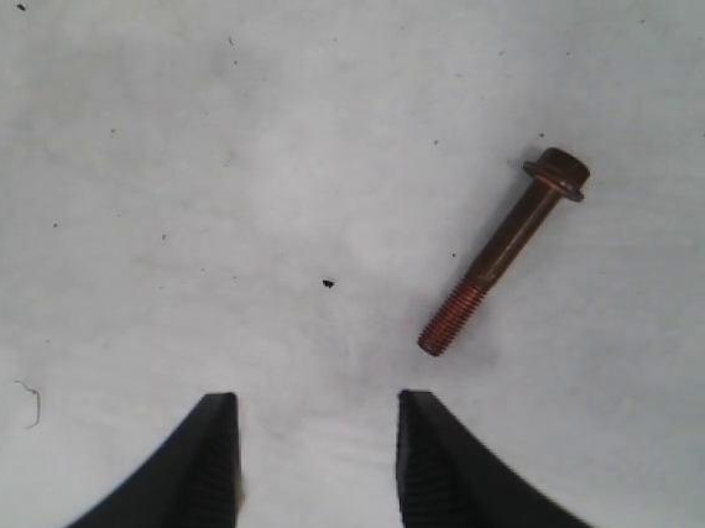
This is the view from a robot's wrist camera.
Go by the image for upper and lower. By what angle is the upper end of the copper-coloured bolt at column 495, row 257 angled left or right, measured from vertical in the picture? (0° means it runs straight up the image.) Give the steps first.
Ends: upper column 570, row 155; lower column 427, row 352
Result: 36° right
